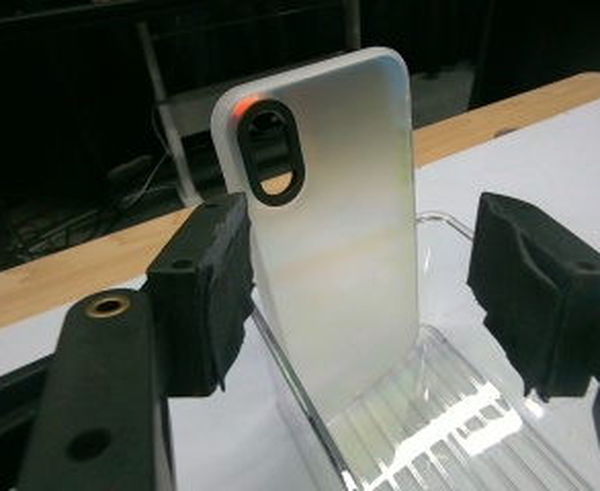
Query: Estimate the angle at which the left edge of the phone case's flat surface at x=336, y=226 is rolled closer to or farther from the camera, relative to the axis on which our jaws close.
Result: 36 deg closer to the camera
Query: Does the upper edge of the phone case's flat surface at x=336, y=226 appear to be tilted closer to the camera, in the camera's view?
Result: Yes
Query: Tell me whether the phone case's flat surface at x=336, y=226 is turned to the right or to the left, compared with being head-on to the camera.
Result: To the right
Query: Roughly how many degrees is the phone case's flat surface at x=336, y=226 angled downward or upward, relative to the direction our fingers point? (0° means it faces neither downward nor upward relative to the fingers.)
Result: 10 deg downward
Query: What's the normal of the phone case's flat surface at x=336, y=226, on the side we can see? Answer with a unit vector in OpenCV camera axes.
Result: (0.54, 0.37, -0.76)
